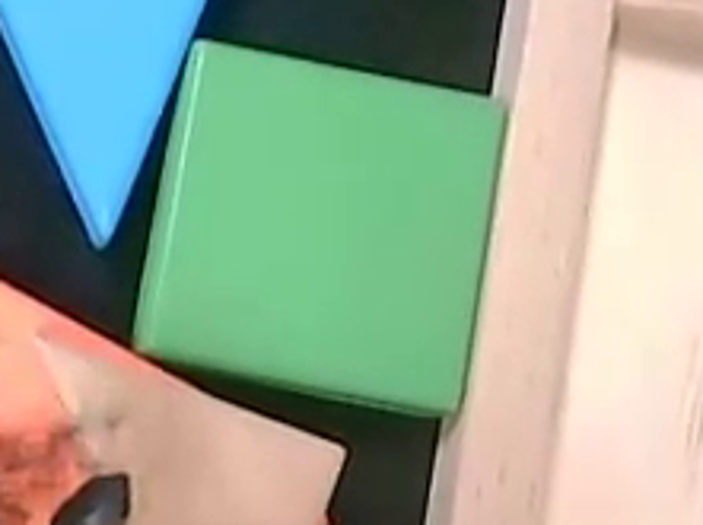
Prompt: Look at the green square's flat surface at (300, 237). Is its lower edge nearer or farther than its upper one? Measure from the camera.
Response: Nearer

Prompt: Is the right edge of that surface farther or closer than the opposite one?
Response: Farther

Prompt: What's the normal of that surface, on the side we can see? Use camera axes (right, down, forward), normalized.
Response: (0.29, -0.12, -0.95)

